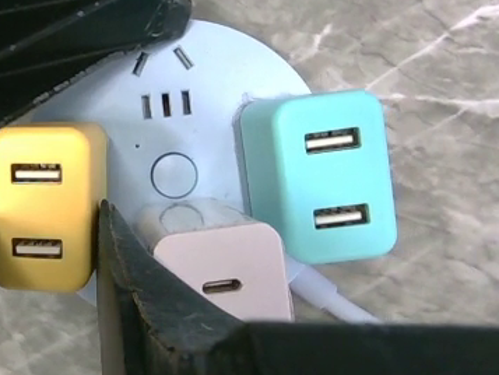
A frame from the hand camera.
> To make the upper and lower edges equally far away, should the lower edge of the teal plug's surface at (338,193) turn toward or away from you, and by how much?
turn it toward me by 9 deg
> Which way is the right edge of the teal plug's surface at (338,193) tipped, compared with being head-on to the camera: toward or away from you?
away
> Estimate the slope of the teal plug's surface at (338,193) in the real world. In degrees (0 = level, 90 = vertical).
4 deg
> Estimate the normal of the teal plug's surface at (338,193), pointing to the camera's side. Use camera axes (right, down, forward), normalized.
(0.30, 0.14, -0.95)
